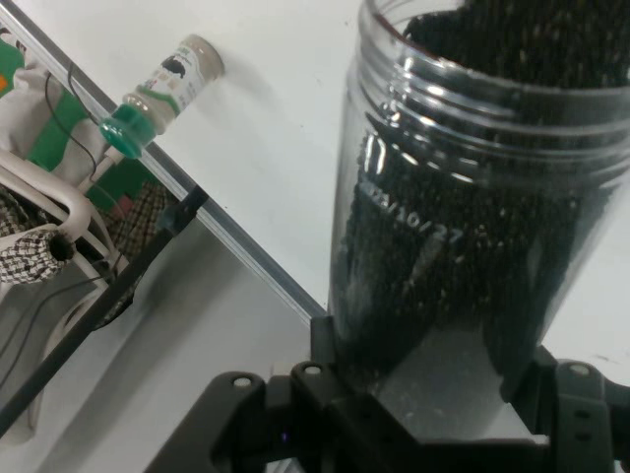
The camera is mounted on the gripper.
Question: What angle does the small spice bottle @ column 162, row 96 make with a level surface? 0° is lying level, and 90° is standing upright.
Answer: 88°.

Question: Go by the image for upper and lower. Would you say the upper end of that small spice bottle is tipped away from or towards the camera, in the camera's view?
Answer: Away.

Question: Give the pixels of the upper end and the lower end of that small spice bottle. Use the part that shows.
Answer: column 212, row 46 and column 112, row 146

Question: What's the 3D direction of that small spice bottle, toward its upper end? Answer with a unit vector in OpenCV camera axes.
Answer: [0.55, -0.74, 0.39]

